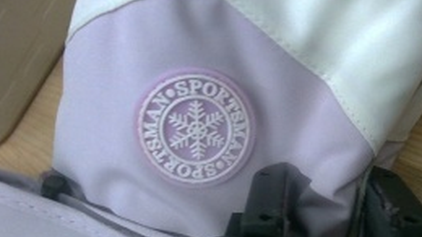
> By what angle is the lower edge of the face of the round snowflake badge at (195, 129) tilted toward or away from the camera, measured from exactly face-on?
5 degrees away from the camera.
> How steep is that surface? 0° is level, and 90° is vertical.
38 degrees.
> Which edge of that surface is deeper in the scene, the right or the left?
The left edge.
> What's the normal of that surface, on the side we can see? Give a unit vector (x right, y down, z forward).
[-0.24, 0.05, -0.97]
